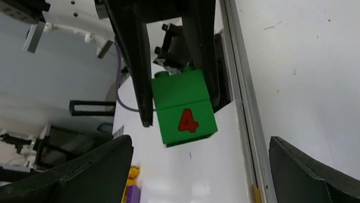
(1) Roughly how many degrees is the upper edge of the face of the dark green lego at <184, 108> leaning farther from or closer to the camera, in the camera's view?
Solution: 14 degrees farther
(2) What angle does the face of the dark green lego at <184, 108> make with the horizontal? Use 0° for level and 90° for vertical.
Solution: 56 degrees
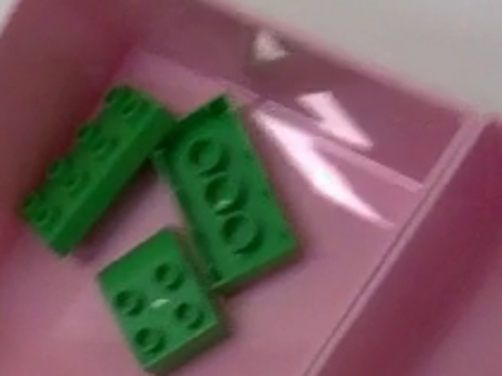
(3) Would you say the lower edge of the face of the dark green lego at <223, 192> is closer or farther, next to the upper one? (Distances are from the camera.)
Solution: Closer
